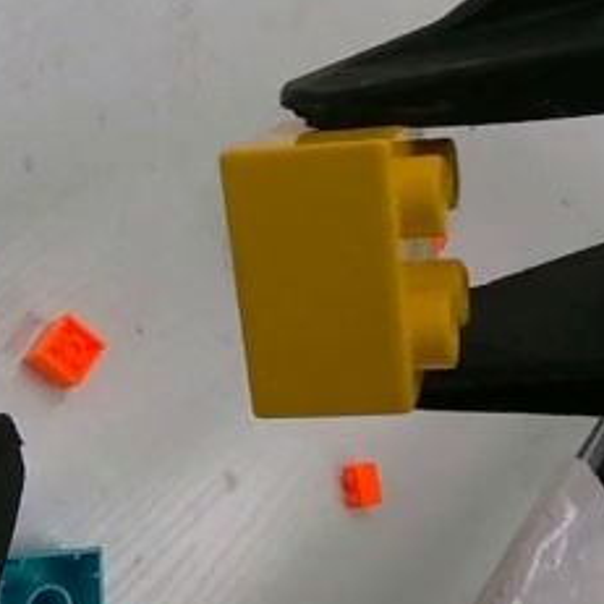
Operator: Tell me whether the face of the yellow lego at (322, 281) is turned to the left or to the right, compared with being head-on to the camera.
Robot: To the left.
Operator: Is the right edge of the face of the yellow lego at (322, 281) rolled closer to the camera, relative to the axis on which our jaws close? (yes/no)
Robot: Yes.
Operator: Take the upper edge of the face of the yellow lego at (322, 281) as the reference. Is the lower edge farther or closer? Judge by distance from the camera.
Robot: Farther.
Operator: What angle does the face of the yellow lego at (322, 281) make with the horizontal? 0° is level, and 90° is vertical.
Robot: 56 deg.
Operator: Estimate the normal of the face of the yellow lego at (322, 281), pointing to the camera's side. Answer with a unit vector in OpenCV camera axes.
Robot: (-0.20, 0.28, -0.94)
